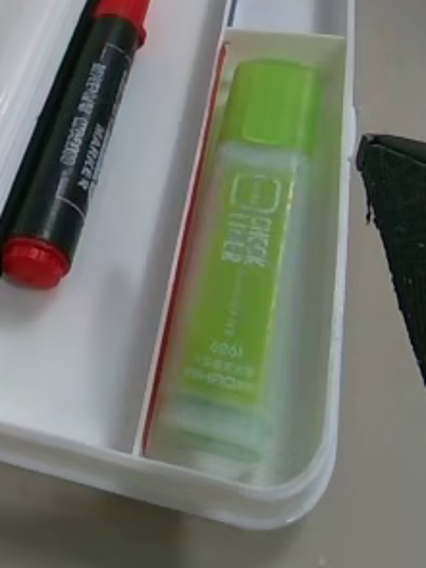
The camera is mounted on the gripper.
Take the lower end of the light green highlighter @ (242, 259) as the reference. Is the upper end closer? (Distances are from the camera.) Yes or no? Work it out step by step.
Ends: upper (281, 60); lower (198, 470)
Axis, lower to upper (right, down, forward): x=0.21, y=-0.86, z=0.46
Result: No
